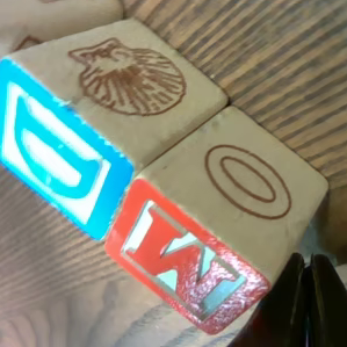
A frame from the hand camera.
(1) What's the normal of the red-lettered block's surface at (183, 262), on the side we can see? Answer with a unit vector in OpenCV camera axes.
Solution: [-0.60, 0.51, -0.62]
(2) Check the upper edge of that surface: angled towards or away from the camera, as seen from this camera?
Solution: towards
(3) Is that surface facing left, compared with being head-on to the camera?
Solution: yes
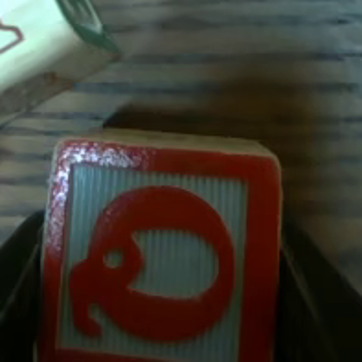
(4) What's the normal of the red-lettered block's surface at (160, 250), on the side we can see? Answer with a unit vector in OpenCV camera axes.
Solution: [-0.02, 0.11, -0.99]
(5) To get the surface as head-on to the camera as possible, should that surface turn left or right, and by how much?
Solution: turn it right by 3 deg
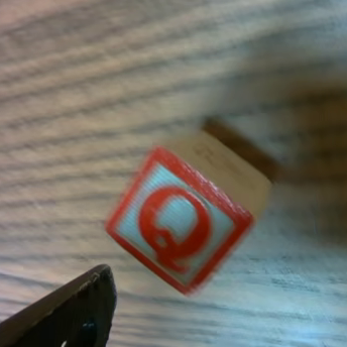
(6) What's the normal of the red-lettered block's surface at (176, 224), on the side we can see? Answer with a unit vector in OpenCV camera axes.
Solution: [-0.40, 0.24, -0.88]
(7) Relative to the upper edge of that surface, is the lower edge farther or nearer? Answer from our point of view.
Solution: farther
